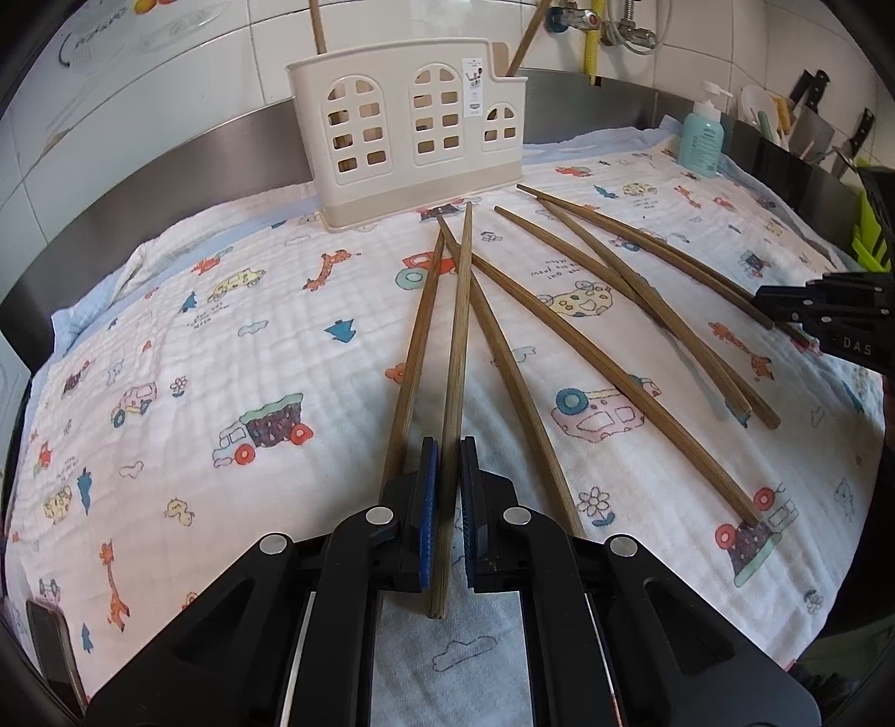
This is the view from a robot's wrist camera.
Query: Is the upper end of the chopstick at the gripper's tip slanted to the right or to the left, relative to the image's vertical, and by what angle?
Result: right by 4°
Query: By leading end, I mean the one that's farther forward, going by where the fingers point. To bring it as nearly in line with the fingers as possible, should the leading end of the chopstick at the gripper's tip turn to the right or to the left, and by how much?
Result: turn it left by 5°
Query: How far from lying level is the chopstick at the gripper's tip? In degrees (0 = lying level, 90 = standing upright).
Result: 0°
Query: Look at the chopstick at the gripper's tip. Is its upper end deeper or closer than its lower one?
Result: deeper
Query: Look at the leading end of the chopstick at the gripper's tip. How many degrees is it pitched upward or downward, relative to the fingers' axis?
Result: up by 36°
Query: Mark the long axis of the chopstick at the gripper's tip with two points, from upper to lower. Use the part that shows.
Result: column 469, row 202 and column 437, row 618
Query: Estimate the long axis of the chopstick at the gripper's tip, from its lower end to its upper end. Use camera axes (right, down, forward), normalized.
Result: (0.08, -0.78, 0.62)
